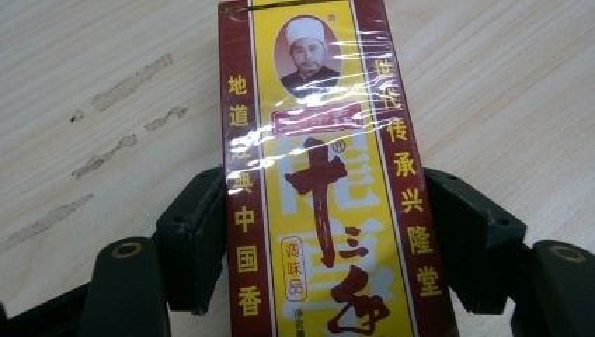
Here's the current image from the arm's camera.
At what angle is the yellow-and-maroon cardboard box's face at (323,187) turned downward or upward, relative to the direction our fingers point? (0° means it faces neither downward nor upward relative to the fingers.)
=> 31° upward
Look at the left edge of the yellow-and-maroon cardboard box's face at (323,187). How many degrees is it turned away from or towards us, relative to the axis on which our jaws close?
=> 2° away from us
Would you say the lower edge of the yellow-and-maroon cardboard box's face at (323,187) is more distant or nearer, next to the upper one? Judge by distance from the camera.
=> nearer
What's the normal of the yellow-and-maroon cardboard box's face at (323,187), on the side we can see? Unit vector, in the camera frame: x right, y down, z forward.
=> (-0.03, -0.24, -0.97)
